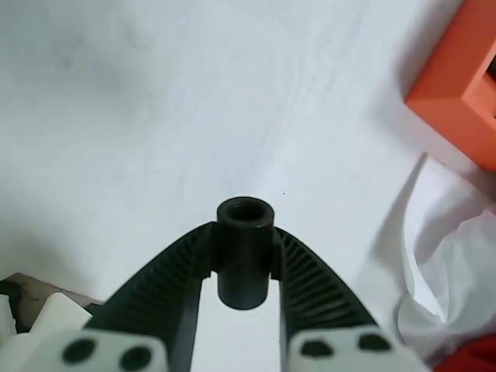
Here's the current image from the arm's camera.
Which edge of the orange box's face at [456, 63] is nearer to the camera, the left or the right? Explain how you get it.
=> Normal (right, down, forward): (-0.82, -0.48, -0.33)
Result: the right edge
